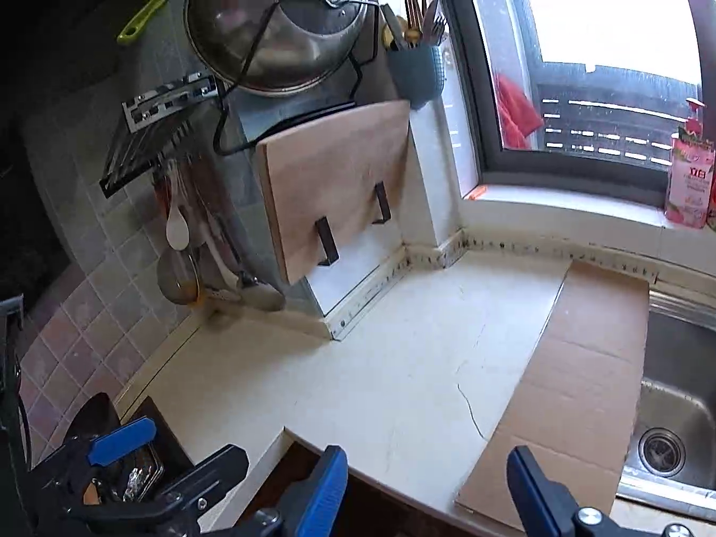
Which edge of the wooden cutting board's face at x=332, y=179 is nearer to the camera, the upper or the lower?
Upper.
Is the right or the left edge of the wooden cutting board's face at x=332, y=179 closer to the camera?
Left.
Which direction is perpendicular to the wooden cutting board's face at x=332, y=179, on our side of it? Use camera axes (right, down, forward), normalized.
[0.79, 0.37, -0.48]
